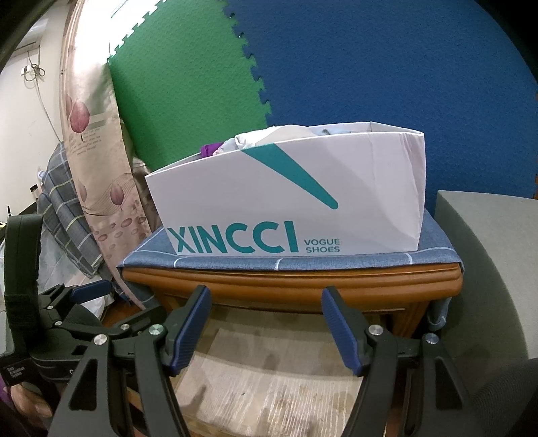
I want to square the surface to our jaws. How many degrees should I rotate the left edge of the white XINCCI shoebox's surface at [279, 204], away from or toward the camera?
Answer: Turn it toward the camera by 16°.
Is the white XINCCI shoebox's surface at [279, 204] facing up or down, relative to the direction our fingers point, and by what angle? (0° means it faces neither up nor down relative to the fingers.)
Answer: Down by 21°.
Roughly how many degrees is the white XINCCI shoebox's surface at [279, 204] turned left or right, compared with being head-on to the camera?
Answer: Left by 15°.
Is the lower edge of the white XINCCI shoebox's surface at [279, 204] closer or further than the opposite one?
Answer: Further.
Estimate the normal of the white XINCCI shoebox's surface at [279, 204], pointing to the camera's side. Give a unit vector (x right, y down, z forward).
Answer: [-0.27, 0.50, -0.82]
